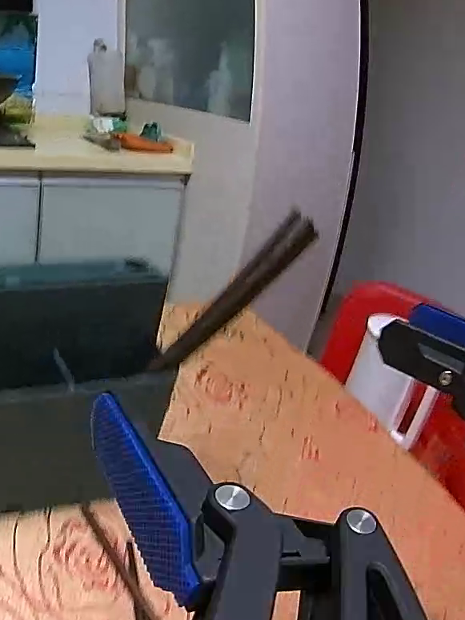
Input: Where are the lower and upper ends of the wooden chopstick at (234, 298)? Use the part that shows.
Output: (154, 374) and (308, 218)
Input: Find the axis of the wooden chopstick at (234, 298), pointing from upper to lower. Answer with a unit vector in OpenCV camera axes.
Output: (-0.73, 0.67, 0.14)
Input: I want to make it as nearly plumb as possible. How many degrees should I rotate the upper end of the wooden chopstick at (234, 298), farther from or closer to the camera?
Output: turn it 14° closer to the camera
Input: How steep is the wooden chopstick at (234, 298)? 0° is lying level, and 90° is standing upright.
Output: 56°
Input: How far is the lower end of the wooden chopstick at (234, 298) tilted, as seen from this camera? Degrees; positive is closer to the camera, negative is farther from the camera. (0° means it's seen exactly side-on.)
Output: -7
